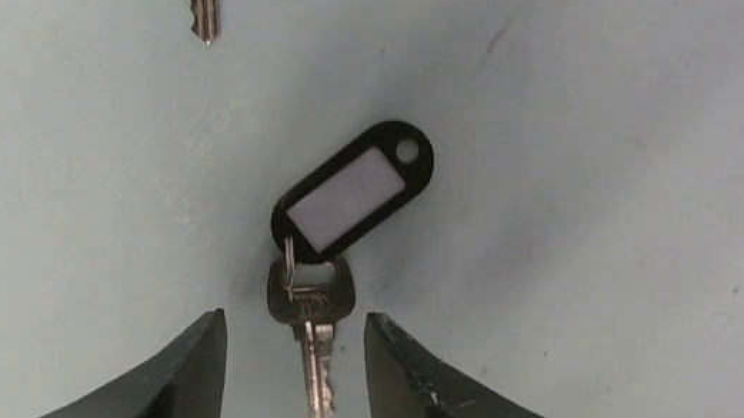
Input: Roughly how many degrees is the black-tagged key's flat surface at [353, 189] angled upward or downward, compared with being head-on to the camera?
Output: 5 degrees downward
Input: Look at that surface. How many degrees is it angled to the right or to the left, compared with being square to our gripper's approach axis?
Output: 3 degrees to the left
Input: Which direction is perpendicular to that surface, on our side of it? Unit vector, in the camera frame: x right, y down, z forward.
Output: (0.08, 0.12, -0.99)
